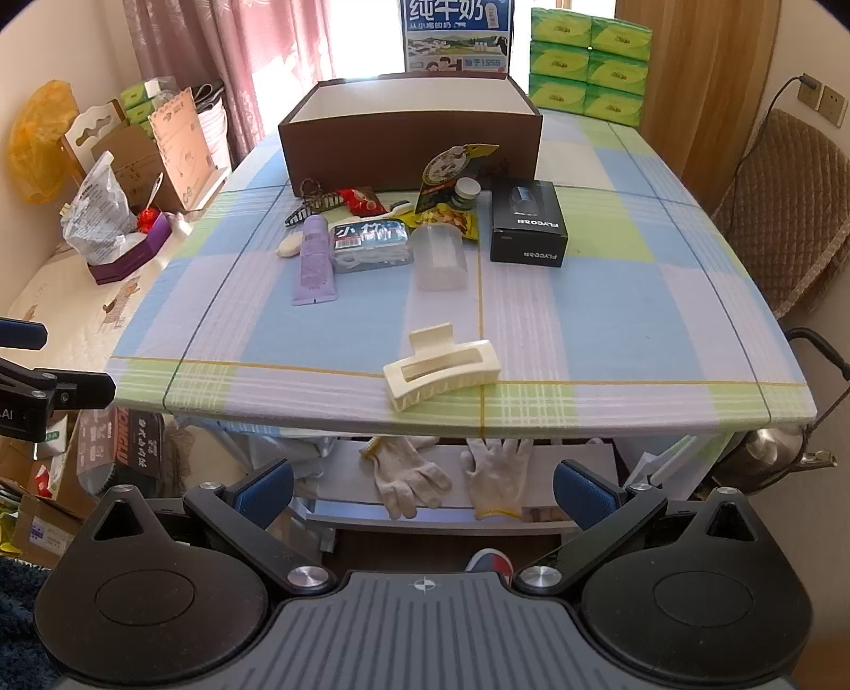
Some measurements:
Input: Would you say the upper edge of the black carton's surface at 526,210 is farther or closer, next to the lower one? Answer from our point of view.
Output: Farther.
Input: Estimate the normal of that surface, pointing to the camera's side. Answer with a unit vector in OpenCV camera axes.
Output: x=-0.04, y=-0.65, z=-0.76
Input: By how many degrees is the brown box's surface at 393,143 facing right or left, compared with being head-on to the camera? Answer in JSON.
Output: {"direction": "left", "degrees": 4}
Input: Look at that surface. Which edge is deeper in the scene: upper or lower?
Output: Lower.
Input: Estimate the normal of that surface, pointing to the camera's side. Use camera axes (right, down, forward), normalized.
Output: x=0.00, y=0.79, z=-0.61
